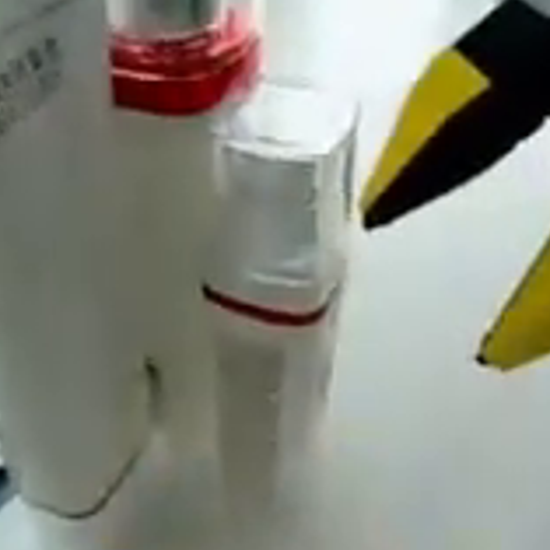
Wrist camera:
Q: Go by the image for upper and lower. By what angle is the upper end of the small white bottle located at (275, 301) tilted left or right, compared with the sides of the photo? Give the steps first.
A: Ends: upper (294, 85); lower (254, 516)
Result: 5 degrees right
